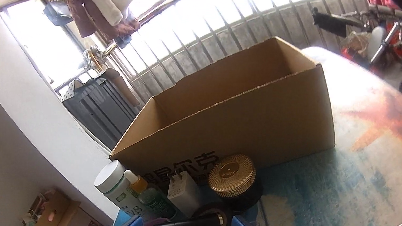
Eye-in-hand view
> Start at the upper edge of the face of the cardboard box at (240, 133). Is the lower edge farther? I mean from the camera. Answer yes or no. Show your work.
Normal (right, down, forward): [-0.12, 0.50, -0.86]
Result: Yes
